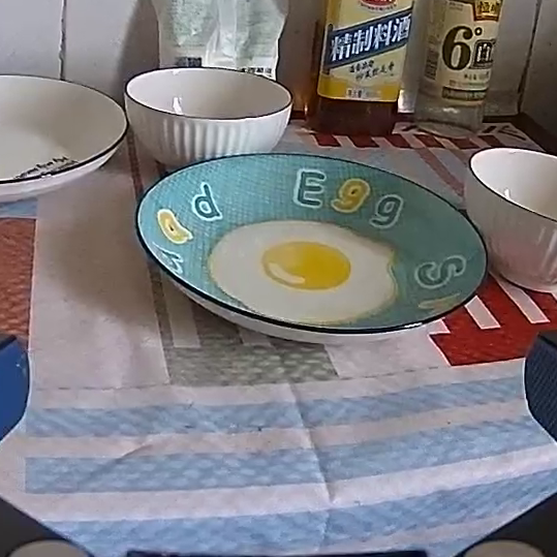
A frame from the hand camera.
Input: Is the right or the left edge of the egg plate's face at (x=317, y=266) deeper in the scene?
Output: Right.
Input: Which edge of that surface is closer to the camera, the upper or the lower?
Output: Lower.
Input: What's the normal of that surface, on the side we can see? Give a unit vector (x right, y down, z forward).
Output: [0.10, -0.84, -0.54]
